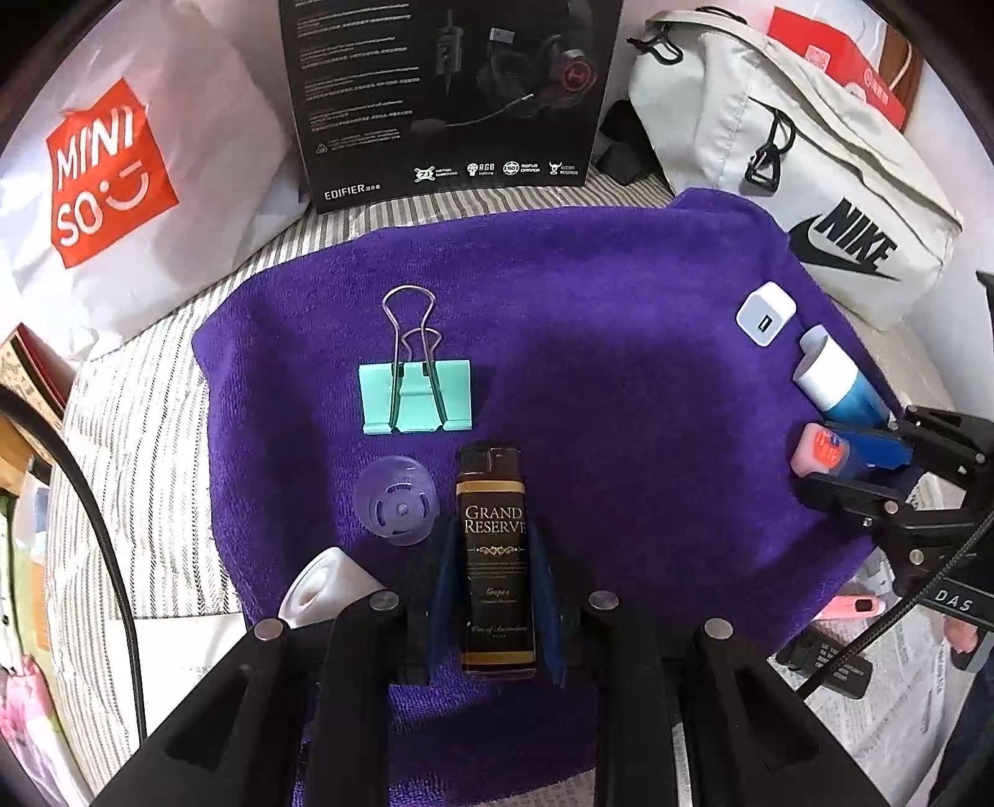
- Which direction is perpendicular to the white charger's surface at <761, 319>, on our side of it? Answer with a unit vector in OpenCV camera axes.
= x=-0.78, y=0.46, z=-0.42
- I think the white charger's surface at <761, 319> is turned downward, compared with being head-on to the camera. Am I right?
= yes
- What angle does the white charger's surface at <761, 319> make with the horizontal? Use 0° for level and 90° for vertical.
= 85 degrees
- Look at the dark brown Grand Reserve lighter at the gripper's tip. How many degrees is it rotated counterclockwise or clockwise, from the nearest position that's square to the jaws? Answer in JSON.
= {"direction": "CCW", "degrees": 6}
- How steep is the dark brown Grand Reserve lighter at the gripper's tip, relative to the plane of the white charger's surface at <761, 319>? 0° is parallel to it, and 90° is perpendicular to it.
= 34 degrees
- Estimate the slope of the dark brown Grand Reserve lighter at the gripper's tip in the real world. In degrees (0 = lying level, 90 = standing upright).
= 2 degrees
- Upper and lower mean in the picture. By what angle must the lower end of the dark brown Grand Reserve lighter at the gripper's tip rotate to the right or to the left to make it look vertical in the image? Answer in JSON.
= {"turn": "left", "degrees": 4}
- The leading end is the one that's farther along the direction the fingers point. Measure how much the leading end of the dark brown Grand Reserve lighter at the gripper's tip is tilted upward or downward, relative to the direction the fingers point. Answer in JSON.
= {"direction": "up", "degrees": 46}
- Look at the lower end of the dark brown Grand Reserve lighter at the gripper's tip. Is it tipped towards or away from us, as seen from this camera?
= towards
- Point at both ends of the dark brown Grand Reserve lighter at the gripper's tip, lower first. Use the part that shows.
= <504, 679> and <486, 442>
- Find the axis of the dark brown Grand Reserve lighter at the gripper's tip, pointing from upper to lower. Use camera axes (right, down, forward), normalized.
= x=0.08, y=0.84, z=-0.54
